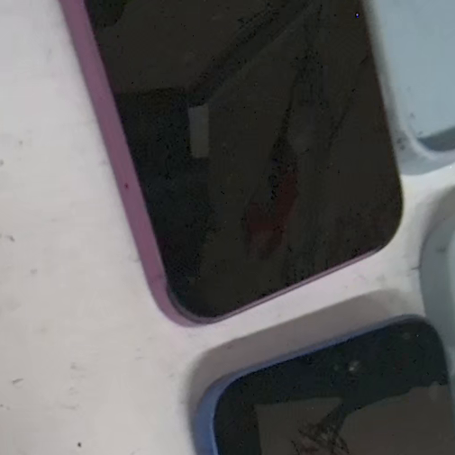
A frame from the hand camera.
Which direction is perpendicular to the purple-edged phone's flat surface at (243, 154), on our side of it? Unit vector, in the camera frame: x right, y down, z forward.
(0.52, -0.27, -0.81)
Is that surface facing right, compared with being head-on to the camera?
yep
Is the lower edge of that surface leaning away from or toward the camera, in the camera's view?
toward the camera
